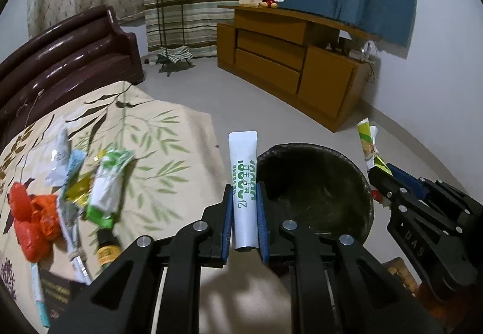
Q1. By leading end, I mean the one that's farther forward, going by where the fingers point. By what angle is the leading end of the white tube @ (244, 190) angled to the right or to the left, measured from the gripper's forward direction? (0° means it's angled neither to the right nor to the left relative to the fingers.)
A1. 0°.

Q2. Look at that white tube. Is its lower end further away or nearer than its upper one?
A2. Nearer.

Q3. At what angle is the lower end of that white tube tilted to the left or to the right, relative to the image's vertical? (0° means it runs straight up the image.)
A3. 0°.

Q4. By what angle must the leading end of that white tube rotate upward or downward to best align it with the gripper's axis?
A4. Turn it 28° down.

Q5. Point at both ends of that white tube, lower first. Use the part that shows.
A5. (244, 250) and (244, 130)

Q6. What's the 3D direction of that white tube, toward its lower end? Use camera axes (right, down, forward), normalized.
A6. (-0.01, 0.77, -0.64)

